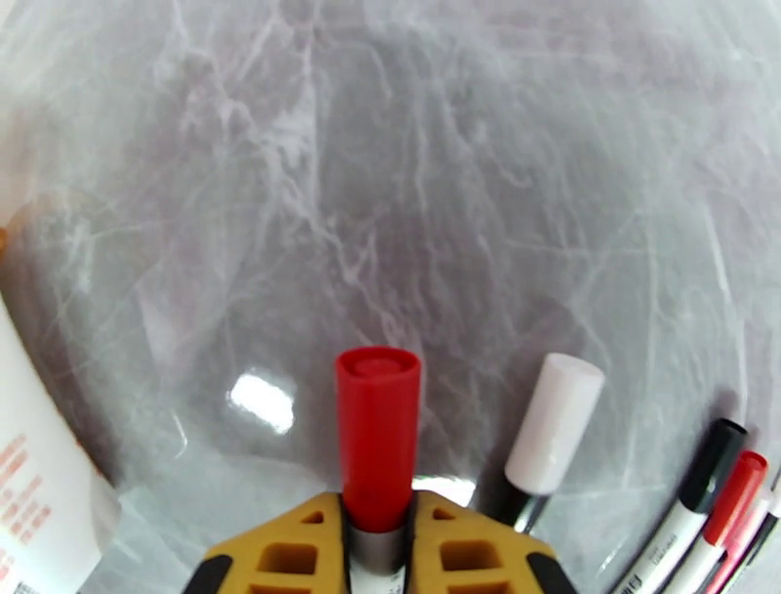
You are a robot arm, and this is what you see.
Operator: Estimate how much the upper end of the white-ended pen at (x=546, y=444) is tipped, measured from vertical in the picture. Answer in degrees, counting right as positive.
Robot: 23
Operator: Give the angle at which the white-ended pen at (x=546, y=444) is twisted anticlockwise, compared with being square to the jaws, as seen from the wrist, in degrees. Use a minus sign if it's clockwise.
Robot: -20
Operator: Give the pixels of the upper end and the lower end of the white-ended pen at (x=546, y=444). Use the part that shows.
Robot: (x=579, y=358) and (x=508, y=527)
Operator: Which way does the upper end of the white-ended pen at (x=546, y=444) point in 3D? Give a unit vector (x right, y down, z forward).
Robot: [0.31, -0.95, 0.00]
